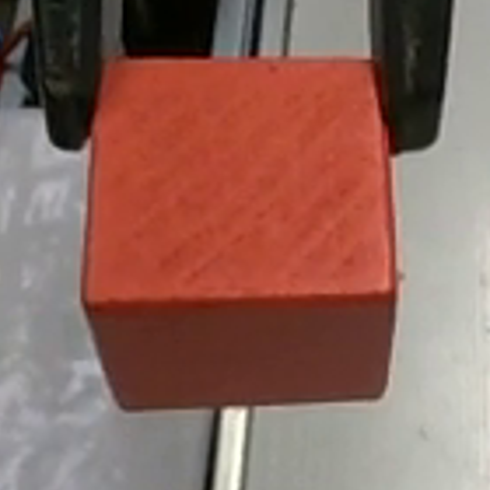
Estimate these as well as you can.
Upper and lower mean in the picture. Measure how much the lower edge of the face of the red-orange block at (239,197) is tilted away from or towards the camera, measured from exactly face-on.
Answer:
Towards by 27 degrees.
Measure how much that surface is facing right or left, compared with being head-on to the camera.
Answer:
Left by 2 degrees.
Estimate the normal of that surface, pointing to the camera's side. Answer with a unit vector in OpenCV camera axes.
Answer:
(-0.02, -0.43, -0.90)
